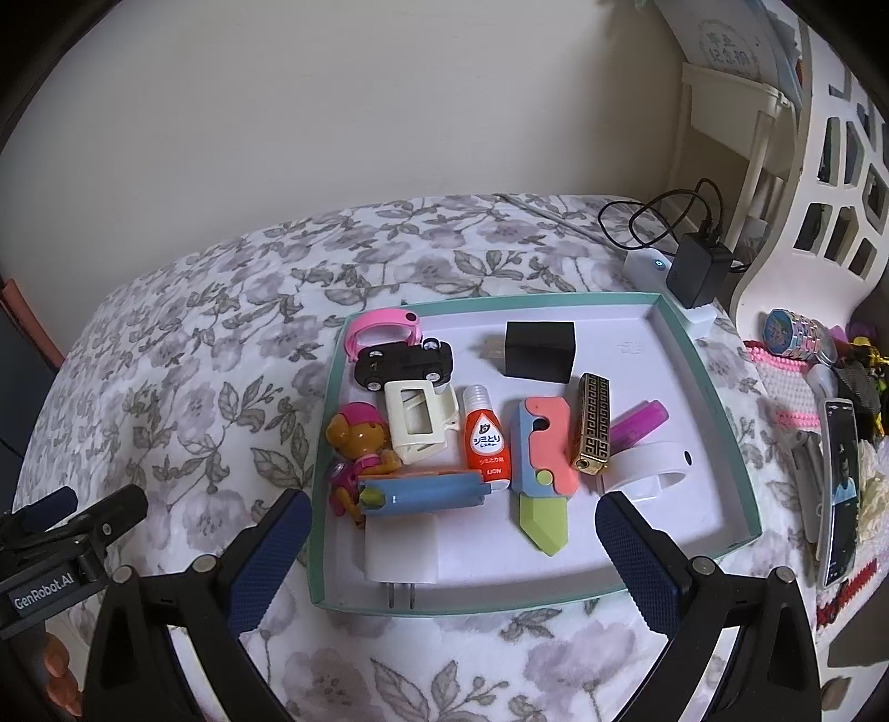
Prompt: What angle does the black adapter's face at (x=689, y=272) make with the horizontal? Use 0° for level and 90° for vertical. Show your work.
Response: Normal (right, down, forward): x=-0.95, y=0.31, z=-0.10
Up: x=-0.11, y=-0.63, z=-0.77
Result: 89 deg

